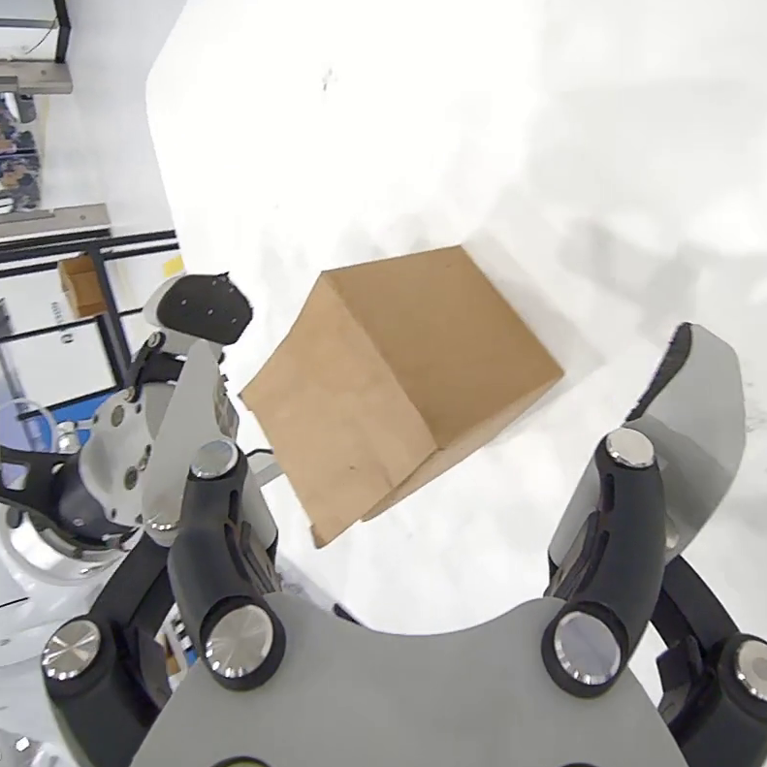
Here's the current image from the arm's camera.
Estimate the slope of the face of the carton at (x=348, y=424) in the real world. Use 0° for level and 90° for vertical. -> 14°
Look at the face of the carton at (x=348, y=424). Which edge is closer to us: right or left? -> right
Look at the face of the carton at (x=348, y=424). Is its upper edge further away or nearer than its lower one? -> nearer
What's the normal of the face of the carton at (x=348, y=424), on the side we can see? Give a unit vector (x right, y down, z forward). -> (-0.70, 0.18, -0.69)
